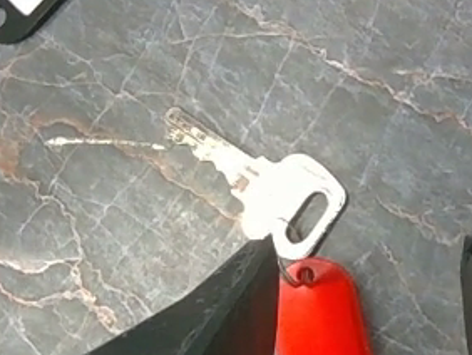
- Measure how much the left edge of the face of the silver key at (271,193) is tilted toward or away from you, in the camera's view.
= 14 deg away from me
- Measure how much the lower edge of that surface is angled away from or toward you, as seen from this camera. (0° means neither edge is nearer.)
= 8 deg toward me
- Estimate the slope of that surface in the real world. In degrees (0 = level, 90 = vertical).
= 0 deg
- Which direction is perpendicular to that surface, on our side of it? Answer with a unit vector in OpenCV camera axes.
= (-0.29, -0.15, -0.94)
